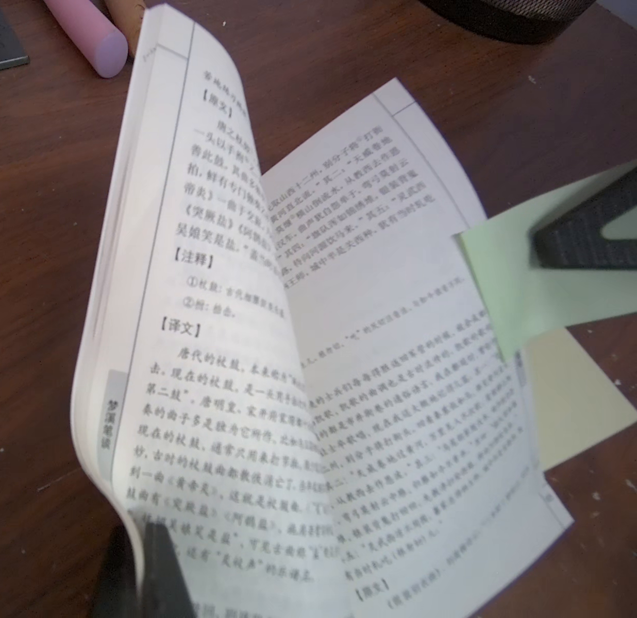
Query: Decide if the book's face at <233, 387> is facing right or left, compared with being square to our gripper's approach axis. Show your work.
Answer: Normal (right, down, forward): (0.75, -0.21, -0.63)
Fingers: (-0.41, -0.42, 0.81)
Result: right
